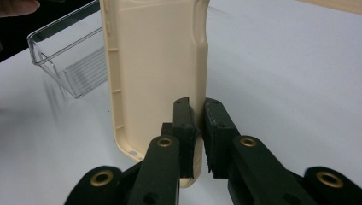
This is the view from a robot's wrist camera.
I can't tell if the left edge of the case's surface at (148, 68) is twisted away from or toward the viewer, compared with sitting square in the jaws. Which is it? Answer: away from the viewer
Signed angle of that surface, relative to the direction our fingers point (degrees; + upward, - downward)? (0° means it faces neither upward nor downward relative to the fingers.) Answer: 0
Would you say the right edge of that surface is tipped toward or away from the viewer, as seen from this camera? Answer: toward the viewer
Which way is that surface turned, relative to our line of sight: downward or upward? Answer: downward
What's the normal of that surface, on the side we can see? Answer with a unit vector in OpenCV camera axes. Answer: [-0.54, 0.26, -0.80]
